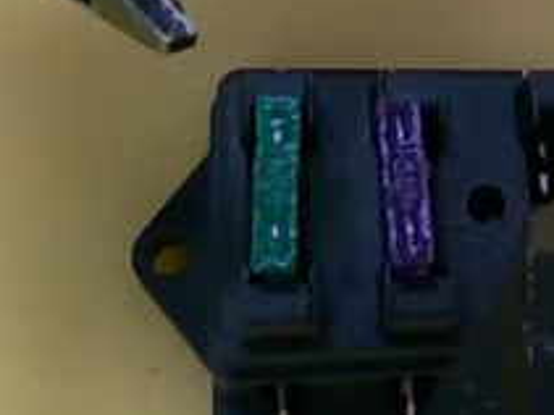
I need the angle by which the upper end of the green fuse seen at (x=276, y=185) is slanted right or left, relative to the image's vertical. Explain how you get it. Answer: Ends: upper (x=279, y=97); lower (x=273, y=274)
Result: 2 degrees right
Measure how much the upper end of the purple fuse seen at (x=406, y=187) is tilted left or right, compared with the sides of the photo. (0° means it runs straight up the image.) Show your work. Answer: Ends: upper (x=398, y=97); lower (x=414, y=277)
Result: 5 degrees left
